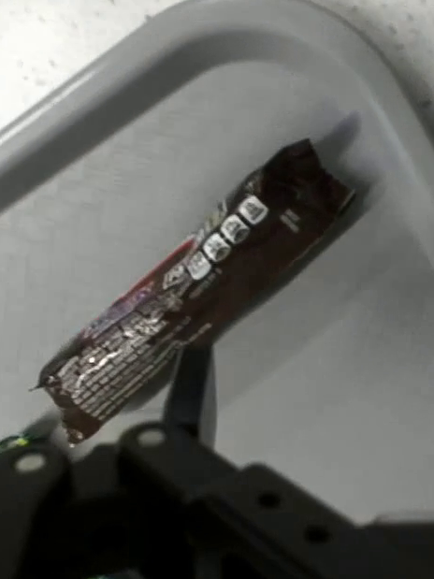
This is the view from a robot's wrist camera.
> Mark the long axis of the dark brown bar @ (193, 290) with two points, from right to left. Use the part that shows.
(334, 168) and (46, 418)
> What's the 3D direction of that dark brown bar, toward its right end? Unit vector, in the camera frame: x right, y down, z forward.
(0.72, -0.62, -0.32)
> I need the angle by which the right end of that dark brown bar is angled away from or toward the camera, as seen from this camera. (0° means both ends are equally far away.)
Toward by 22°.
